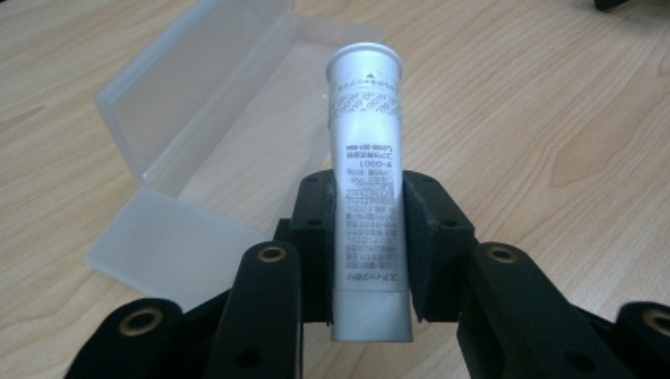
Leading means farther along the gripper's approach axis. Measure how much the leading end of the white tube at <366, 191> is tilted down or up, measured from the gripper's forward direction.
51° up
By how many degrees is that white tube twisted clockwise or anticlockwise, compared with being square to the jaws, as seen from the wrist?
2° anticlockwise
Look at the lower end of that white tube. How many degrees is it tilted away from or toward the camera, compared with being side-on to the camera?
25° toward the camera
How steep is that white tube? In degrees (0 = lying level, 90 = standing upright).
11°
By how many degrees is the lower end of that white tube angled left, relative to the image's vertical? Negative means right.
-4
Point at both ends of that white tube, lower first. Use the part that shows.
<375, 340> and <356, 43>
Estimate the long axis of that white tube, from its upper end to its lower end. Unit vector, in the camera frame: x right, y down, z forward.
[0.02, 0.93, -0.37]
